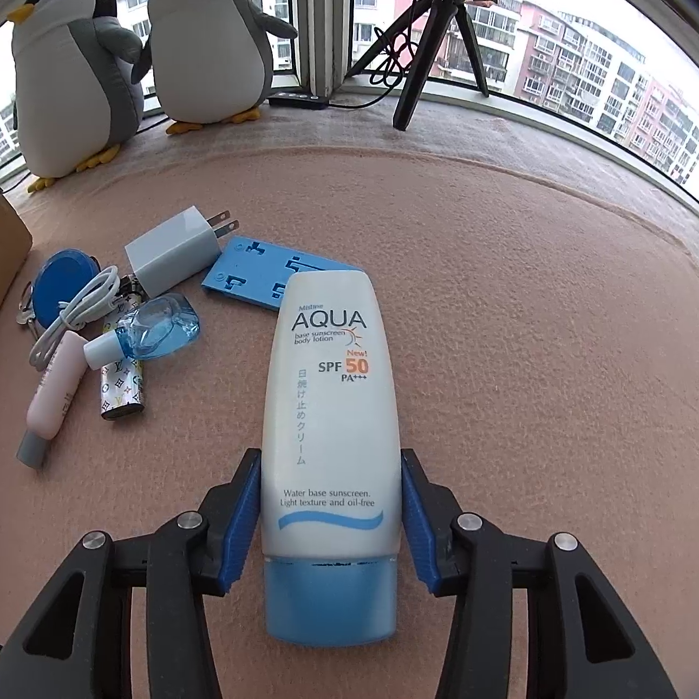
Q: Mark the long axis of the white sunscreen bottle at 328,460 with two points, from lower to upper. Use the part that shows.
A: 324,646 and 332,270
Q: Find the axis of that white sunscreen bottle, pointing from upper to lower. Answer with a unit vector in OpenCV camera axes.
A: [0.01, 0.88, -0.47]
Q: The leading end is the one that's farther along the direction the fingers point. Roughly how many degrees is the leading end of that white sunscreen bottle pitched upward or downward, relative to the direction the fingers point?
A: upward by 51 degrees
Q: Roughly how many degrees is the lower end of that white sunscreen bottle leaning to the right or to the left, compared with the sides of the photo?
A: to the left by 1 degree
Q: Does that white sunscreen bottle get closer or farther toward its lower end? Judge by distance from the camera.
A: closer
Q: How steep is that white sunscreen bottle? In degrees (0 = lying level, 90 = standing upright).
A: 1 degree
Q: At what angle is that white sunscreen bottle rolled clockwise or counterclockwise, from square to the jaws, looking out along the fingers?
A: clockwise by 1 degree
